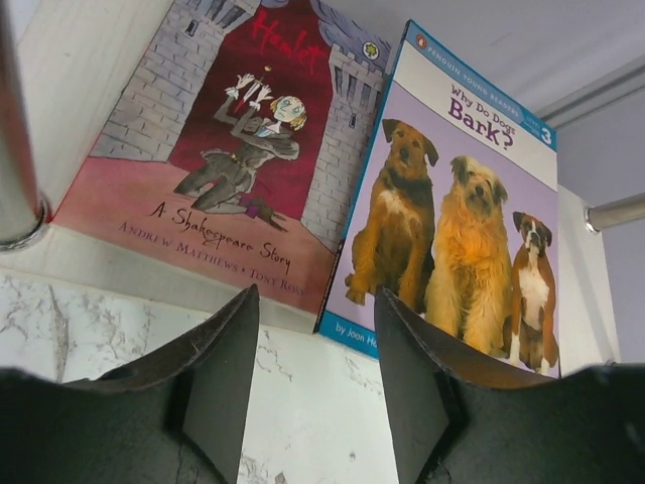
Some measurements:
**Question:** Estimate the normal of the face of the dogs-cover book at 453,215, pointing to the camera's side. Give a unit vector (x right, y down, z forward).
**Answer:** [0.42, -0.32, -0.85]

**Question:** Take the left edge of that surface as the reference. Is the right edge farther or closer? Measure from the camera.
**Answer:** Farther

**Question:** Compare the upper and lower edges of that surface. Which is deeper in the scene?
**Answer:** Upper

